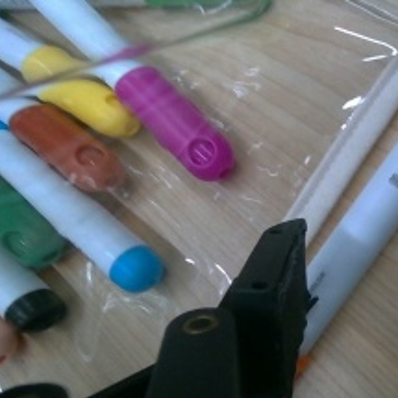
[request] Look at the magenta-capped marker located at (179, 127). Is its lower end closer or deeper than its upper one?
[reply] closer
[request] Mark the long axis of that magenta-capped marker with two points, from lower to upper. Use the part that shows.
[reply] (227, 174) and (126, 73)
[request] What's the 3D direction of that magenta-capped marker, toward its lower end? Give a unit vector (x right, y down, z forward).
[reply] (0.62, 0.68, -0.38)
